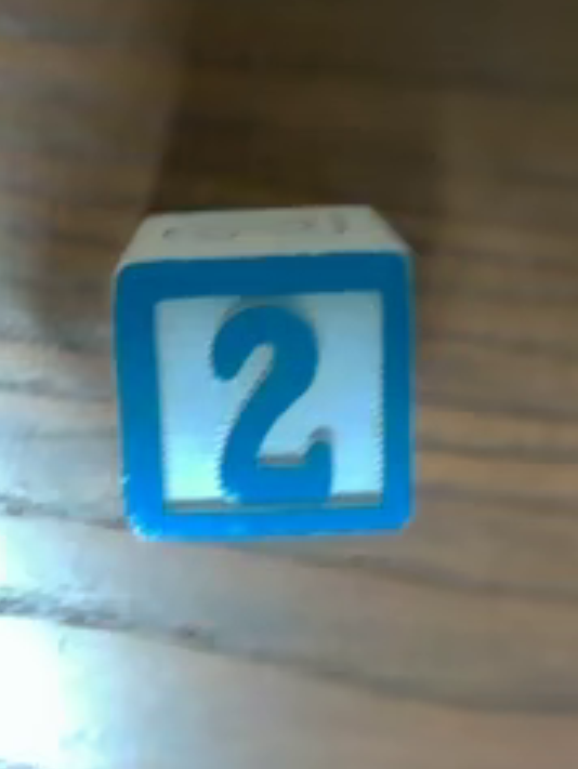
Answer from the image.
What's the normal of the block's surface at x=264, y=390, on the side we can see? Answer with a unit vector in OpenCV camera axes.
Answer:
x=0.04, y=0.29, z=-0.95
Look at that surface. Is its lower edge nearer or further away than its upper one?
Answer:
Further away.
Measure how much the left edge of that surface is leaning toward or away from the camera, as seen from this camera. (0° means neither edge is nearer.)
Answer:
1° toward.
